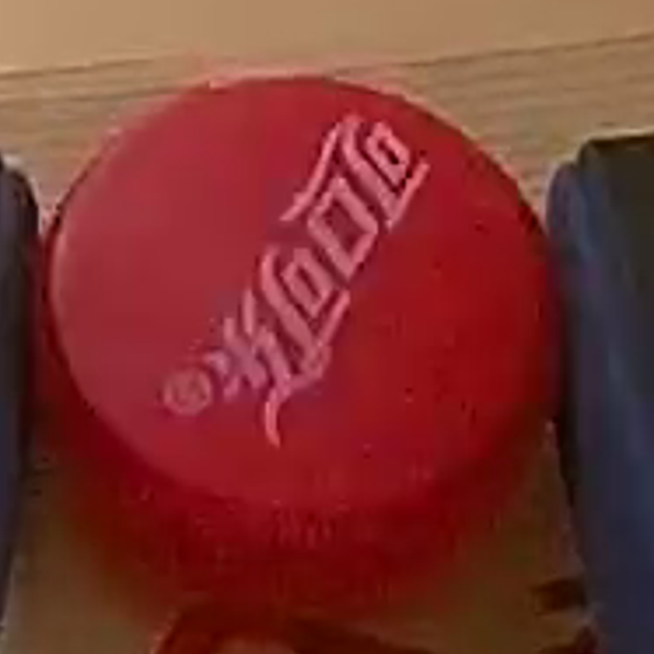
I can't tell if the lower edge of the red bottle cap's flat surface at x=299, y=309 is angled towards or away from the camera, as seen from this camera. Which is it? towards
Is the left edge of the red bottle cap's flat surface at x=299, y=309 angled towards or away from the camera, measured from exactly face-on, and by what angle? 0 deg
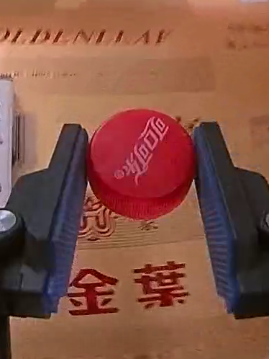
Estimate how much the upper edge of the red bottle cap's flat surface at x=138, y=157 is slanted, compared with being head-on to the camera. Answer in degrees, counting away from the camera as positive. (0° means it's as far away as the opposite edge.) 29
